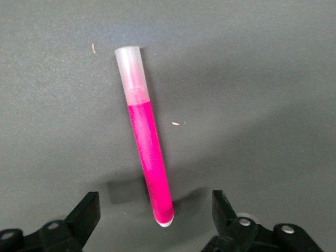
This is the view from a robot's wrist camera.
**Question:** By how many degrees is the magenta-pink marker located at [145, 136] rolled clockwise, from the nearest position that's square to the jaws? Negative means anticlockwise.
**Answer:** -10

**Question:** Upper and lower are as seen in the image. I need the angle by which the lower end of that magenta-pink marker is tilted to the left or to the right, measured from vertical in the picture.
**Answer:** 13 deg right.

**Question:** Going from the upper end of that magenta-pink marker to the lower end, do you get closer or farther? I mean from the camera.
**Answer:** Farther.

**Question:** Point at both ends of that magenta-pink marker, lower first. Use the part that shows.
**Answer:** [166, 226] and [125, 46]

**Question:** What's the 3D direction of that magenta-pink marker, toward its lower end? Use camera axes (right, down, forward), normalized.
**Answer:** (0.19, 0.96, 0.20)

